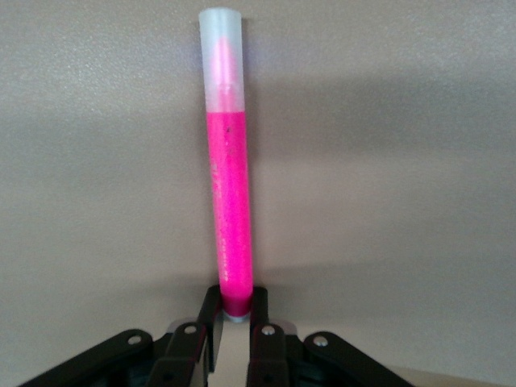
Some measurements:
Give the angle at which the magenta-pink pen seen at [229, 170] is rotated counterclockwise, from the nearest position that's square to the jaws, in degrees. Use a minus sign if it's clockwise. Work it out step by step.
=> Ends: lower [238, 320]; upper [220, 8]
Axis, upper to lower (right, down, forward): (0.03, 0.96, 0.29)
Fingers: (0.00, -0.11, 0.99)
Result: 1
